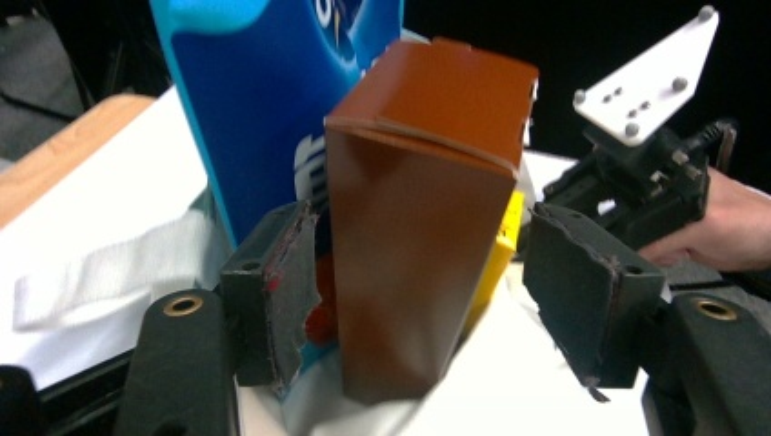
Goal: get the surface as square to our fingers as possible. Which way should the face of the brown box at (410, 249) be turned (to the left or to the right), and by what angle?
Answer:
Turn it to the right by 19 deg
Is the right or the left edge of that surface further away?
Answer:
The left edge
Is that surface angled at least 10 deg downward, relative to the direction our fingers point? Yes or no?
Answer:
Yes
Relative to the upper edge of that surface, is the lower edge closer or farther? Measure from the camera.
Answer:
Farther
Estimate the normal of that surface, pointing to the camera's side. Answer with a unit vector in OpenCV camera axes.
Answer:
x=-0.29, y=0.65, z=-0.70
